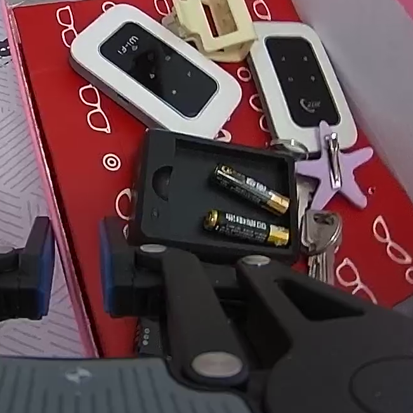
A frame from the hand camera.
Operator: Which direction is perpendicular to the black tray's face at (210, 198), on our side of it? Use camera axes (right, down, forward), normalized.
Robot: x=0.34, y=-0.38, z=-0.86
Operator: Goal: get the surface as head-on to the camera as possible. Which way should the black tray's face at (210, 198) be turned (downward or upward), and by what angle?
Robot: Turn it downward by 25 degrees
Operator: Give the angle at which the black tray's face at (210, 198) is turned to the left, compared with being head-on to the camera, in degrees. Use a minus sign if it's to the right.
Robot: -22
